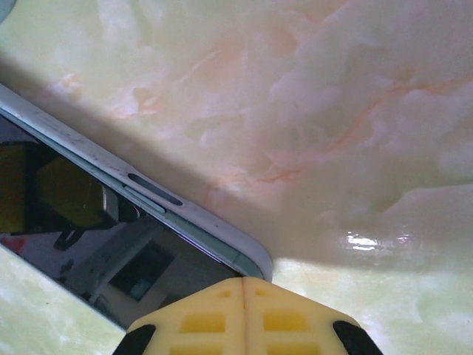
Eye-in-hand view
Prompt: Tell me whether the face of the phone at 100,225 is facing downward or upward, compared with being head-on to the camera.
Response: Downward.

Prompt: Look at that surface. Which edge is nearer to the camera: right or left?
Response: The right edge.

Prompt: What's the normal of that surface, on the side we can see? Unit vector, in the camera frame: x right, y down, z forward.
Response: [-0.31, 0.35, -0.88]

